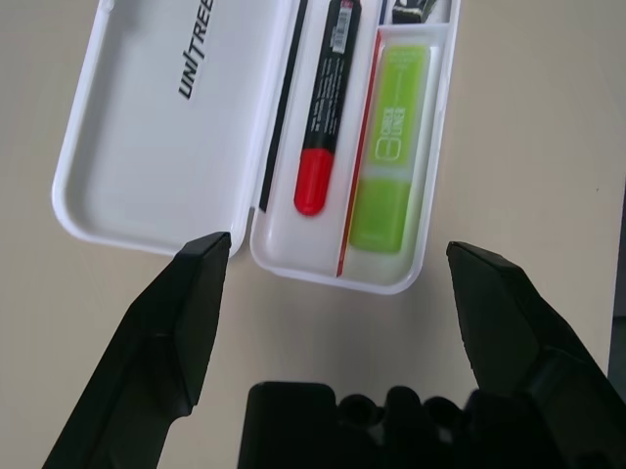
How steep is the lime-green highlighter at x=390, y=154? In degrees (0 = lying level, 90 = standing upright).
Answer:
1 deg
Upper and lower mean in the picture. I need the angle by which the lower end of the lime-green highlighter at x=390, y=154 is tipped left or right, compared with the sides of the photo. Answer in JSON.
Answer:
{"direction": "left", "degrees": 9}
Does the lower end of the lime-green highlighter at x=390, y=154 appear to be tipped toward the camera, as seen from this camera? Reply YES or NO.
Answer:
YES
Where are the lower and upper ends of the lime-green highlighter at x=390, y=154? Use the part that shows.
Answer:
x=374, y=251 and x=408, y=44
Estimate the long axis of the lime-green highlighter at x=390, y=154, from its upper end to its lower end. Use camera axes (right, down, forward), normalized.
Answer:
x=-0.18, y=0.98, z=-0.10
